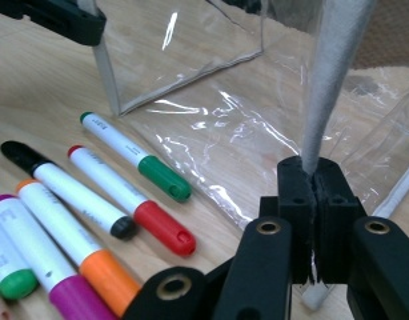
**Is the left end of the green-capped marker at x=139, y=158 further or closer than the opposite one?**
further

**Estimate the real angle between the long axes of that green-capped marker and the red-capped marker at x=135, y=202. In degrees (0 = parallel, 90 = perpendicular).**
3 degrees

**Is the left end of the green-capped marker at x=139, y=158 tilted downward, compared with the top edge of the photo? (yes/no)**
no

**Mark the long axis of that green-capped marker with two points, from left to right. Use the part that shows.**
x=83, y=114 and x=189, y=197

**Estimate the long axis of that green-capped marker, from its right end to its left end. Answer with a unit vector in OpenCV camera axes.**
[-0.66, -0.46, 0.60]

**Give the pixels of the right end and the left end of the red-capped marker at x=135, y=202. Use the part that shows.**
x=192, y=252 and x=71, y=147

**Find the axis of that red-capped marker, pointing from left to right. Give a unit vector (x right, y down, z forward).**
[0.68, 0.48, -0.55]

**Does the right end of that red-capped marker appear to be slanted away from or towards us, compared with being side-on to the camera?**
towards

